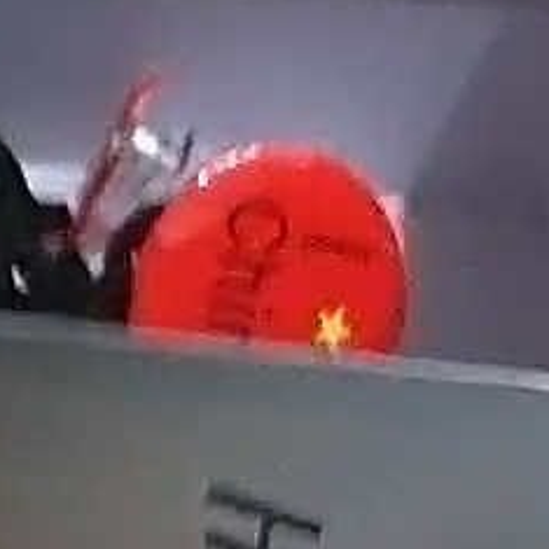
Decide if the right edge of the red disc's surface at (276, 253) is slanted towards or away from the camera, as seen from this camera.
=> away
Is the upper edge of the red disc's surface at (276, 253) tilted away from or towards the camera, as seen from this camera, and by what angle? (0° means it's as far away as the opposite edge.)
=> towards by 3 deg
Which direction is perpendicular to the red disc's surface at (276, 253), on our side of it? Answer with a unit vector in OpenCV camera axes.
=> [0.47, 0.07, -0.88]
